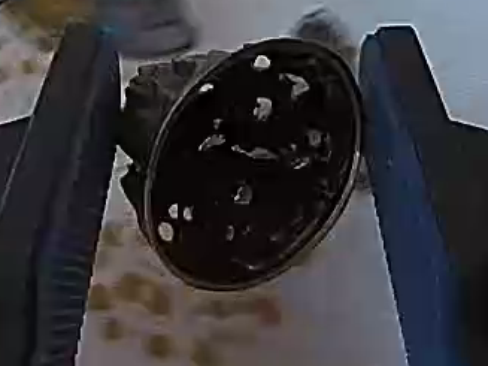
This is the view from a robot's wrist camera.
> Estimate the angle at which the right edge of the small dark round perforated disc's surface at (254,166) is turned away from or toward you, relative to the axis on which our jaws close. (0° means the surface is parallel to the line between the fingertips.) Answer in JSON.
{"direction": "away", "degrees": 23}
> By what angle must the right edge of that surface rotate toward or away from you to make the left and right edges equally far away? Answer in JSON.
{"turn": "toward", "degrees": 27}
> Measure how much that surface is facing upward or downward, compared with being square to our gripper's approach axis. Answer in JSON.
{"direction": "up", "degrees": 10}
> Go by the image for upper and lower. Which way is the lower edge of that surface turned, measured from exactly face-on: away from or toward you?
away
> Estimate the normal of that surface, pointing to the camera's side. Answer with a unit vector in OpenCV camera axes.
[0.40, 0.41, -0.82]
